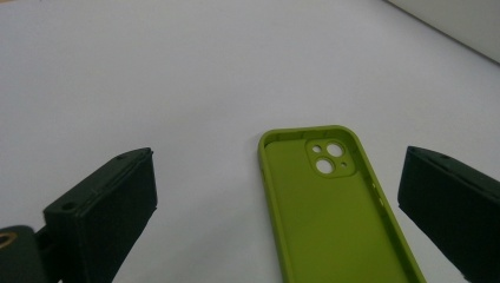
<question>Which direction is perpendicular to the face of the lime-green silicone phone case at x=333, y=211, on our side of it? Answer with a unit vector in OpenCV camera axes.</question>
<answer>[0.09, -0.56, -0.82]</answer>
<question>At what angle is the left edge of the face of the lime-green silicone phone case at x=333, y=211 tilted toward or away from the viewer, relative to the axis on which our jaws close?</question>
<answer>Toward by 5°</answer>
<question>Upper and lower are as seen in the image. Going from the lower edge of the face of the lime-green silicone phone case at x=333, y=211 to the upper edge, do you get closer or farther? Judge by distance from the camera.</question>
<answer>Farther</answer>
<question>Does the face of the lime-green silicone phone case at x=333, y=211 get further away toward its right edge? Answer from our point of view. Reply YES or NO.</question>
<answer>YES</answer>
